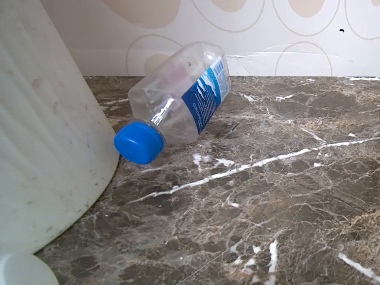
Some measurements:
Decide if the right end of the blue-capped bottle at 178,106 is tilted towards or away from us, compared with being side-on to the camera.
away from us
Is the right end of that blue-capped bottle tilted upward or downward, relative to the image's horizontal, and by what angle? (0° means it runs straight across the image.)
39 degrees upward
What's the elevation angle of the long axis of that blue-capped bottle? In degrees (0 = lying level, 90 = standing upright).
4 degrees
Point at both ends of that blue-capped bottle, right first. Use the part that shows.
230,63 and 120,153
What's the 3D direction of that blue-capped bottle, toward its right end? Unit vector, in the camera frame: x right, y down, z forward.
(0.61, -0.64, 0.47)
